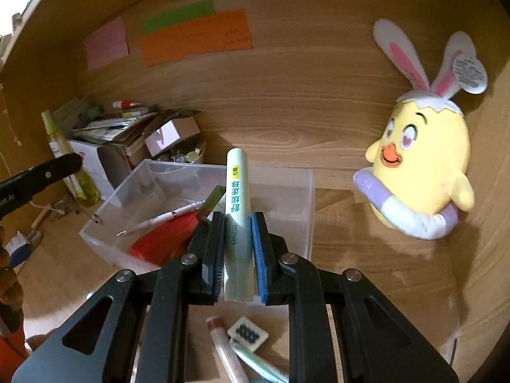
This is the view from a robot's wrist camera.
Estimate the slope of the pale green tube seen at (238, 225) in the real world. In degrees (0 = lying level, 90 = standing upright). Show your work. Ends: upper (237, 148); lower (239, 302)
Axis, lower to upper (right, down, forward): x=-0.06, y=-0.83, z=0.56
Up: x=-0.08, y=-0.73, z=-0.68
Result: 13 deg.
